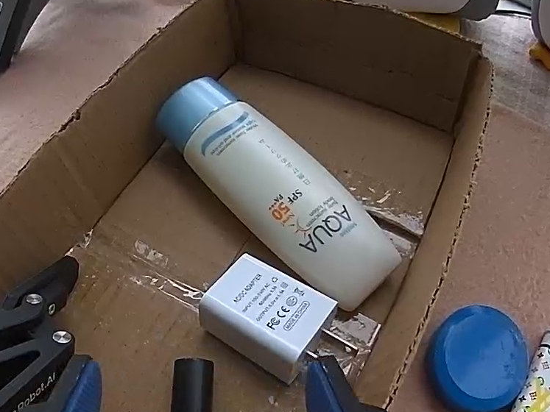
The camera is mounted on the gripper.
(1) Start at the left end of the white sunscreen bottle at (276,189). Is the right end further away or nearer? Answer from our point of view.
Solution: Nearer
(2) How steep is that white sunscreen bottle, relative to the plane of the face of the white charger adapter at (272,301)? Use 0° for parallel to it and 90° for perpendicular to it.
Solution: 13 deg
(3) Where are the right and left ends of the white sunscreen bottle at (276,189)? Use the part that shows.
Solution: (378,288) and (171,95)
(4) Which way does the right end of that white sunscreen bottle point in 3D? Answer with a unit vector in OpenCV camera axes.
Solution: (0.69, 0.66, -0.32)
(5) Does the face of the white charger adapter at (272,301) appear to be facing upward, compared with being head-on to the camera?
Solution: Yes
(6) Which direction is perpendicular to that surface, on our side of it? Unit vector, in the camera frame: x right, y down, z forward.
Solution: (0.06, -0.73, -0.68)
